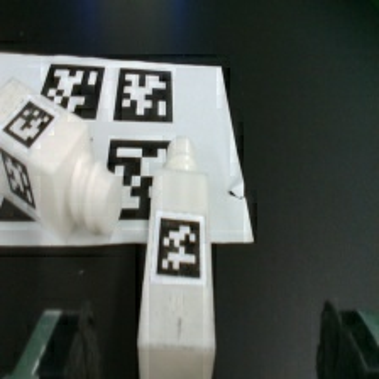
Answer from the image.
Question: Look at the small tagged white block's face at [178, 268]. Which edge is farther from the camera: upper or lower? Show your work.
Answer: Normal (right, down, forward): [0.05, -0.73, -0.68]
Result: Upper.

